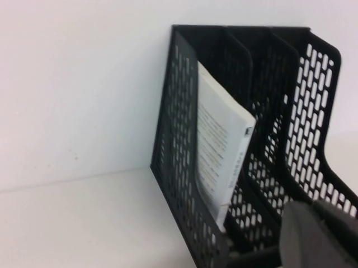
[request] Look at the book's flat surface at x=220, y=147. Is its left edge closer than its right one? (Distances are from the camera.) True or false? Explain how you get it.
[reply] Normal (right, down, forward): [-0.87, 0.18, -0.46]
Result: False.
